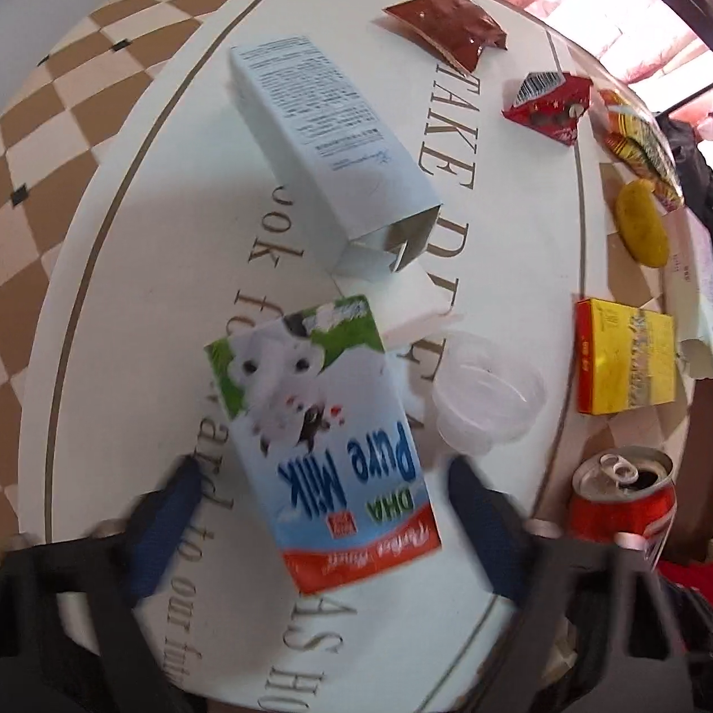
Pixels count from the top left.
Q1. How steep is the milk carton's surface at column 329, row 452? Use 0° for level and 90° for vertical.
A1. 2°

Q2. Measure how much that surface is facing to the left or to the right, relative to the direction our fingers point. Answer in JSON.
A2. {"direction": "right", "degrees": 3}

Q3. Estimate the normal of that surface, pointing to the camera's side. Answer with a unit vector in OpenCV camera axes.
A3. x=0.16, y=-0.04, z=-0.99

